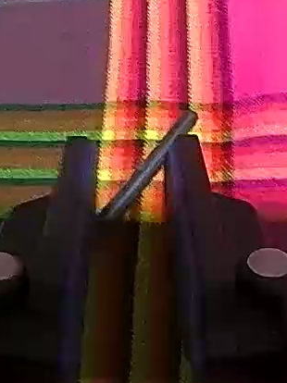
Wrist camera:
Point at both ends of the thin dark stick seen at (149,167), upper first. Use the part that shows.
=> (192,110) and (105,223)
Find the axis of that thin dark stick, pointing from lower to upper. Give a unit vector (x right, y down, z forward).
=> x=0.59, y=-0.79, z=0.17
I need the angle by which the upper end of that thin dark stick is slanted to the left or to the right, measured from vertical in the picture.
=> 38° to the right
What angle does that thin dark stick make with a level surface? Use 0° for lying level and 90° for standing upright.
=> 0°
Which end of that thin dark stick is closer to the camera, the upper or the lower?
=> The lower end
